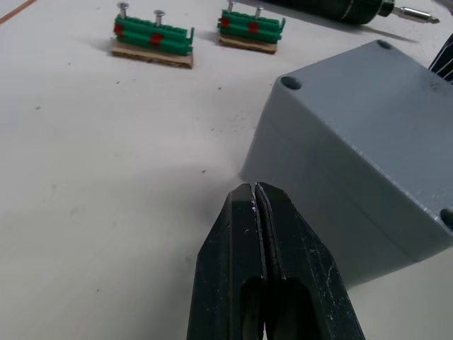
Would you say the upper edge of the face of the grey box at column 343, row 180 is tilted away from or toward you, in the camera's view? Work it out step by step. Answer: Normal (right, down, forward): x=-0.77, y=0.40, z=-0.50
Result: Toward me.
